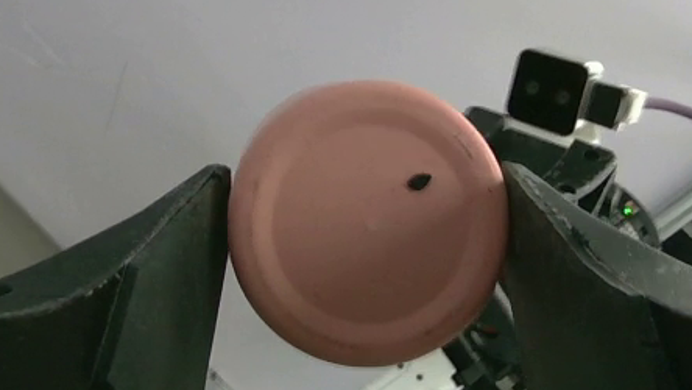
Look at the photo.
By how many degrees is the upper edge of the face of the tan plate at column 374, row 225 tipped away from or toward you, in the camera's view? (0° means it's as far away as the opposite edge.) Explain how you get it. Normal (right, down, forward): (-0.01, 0.07, -1.00)
Result: toward me by 7 degrees
